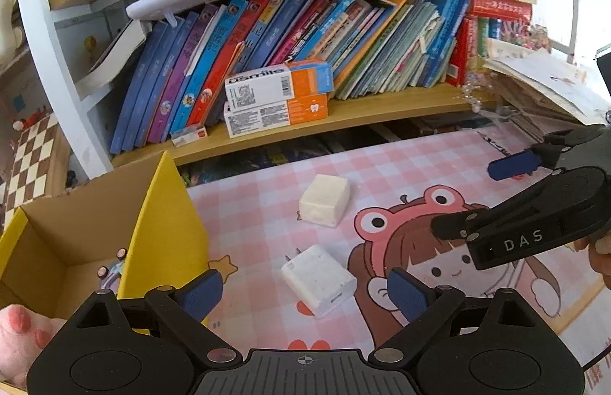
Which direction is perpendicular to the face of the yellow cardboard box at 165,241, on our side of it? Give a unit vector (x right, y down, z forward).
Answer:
(0.98, -0.21, 0.06)
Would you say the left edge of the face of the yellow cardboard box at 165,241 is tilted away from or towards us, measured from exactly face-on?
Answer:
towards
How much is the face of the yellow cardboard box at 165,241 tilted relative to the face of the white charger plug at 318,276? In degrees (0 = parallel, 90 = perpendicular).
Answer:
90 deg
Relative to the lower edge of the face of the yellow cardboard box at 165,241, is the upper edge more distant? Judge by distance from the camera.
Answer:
yep
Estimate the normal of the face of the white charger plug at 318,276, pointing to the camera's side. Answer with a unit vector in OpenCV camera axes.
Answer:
(-0.12, -0.72, -0.69)
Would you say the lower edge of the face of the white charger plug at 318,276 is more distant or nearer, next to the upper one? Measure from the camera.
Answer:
nearer
